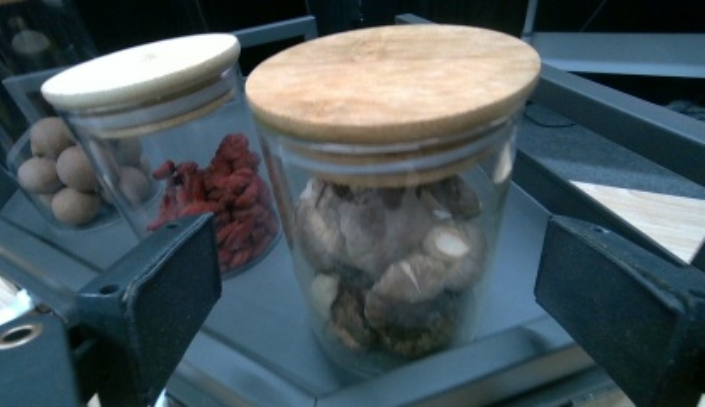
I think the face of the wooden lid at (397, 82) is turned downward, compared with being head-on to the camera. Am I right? no
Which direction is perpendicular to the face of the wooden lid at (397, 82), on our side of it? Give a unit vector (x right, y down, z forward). (-0.10, -0.77, -0.63)
